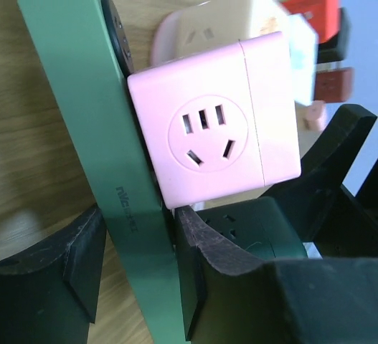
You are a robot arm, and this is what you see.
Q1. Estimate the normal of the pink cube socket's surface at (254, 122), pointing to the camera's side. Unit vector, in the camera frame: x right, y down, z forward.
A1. [0.11, 0.37, -0.92]

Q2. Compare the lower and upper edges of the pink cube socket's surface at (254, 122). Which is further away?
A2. lower

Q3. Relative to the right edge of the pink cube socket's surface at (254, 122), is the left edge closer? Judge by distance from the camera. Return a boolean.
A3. true

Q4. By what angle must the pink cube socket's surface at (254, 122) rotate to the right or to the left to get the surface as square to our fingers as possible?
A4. turn it right by 1°

